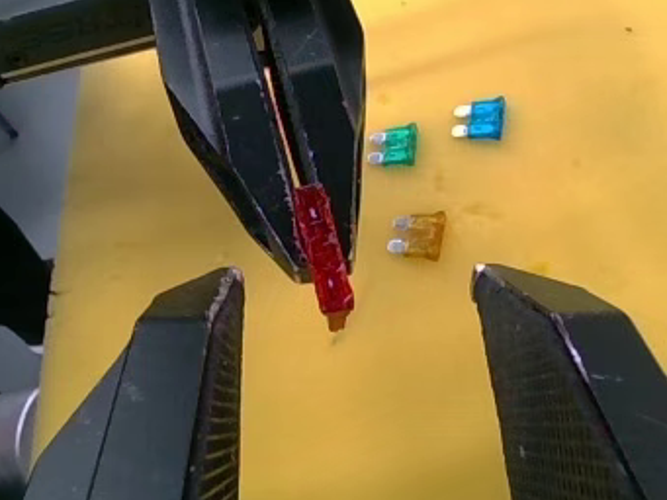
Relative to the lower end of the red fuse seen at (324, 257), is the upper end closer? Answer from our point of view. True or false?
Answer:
false
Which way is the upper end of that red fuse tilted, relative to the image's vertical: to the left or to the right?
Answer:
left
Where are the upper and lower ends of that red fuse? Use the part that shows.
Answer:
(305, 186) and (344, 329)
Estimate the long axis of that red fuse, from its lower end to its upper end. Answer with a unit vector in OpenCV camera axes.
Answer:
x=-0.26, y=-0.94, z=0.24
